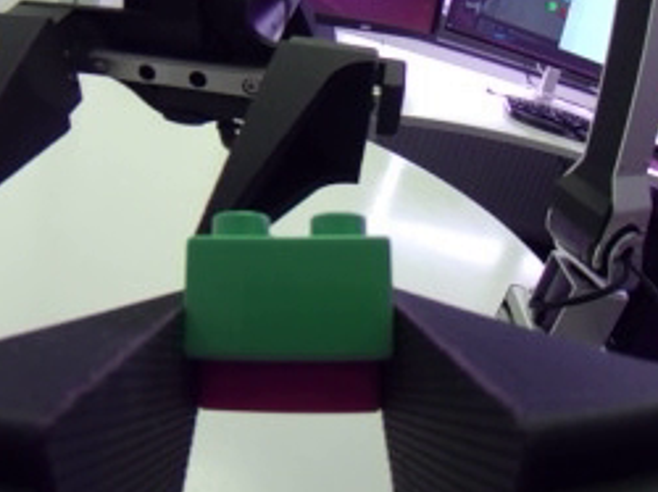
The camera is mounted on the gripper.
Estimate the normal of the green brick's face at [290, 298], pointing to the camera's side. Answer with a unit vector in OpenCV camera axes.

[0.07, -0.09, -0.99]

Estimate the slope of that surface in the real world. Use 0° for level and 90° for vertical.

56°

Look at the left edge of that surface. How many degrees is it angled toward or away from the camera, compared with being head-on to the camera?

0°

